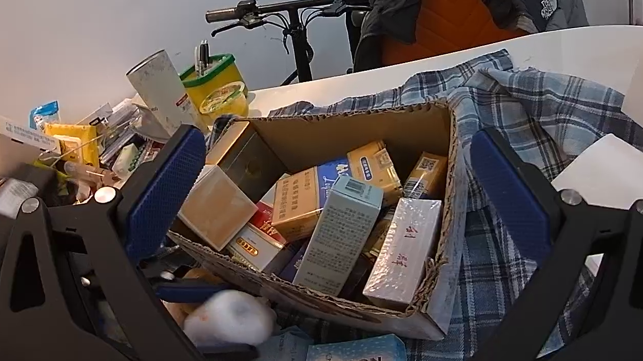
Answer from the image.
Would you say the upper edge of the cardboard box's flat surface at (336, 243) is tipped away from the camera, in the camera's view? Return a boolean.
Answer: false
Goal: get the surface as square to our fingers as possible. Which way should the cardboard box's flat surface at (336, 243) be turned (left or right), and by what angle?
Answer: turn it 13° right
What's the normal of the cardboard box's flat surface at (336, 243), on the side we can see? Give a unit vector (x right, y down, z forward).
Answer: (-0.24, 0.31, -0.92)
